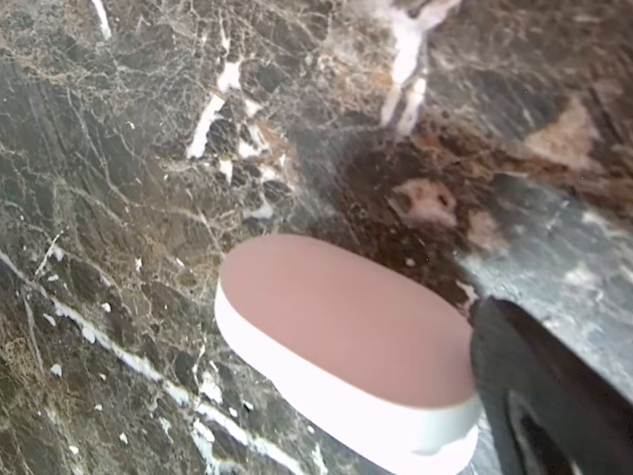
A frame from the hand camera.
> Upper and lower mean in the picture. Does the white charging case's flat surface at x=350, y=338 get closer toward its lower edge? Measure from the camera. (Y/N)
Y
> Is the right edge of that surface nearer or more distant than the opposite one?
more distant
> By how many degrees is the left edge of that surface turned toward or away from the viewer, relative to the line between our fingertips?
toward the viewer by 5 degrees
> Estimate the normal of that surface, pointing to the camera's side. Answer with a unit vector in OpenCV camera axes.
x=0.16, y=-0.84, z=-0.52
